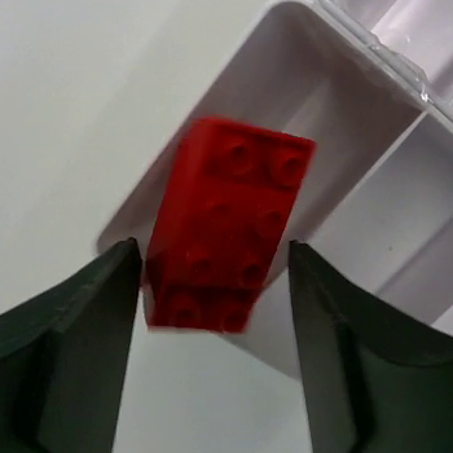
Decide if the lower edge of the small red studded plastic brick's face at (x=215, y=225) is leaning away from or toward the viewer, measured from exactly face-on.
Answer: away from the viewer
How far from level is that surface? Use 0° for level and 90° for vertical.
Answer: 27 degrees
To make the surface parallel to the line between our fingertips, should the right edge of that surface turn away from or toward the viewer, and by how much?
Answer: turn it 9 degrees toward the viewer
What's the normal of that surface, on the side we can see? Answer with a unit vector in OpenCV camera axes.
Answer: (0.14, 0.34, -0.93)
